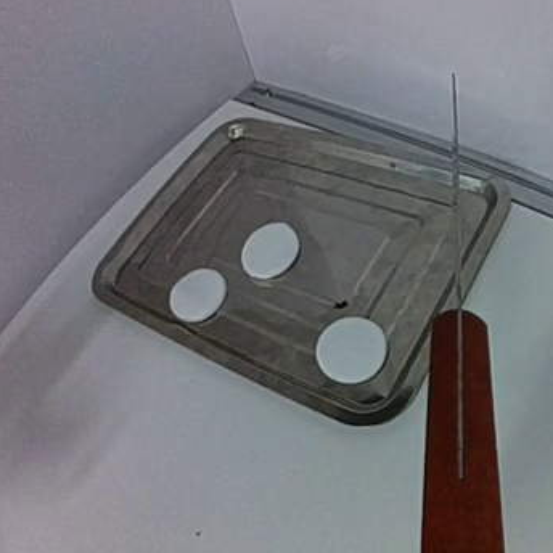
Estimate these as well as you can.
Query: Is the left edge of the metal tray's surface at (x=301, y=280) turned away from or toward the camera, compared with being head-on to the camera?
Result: Away
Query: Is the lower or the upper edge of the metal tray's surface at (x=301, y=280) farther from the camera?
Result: Upper
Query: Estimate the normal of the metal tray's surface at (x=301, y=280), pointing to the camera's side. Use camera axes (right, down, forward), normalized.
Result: [-0.31, -0.59, -0.75]
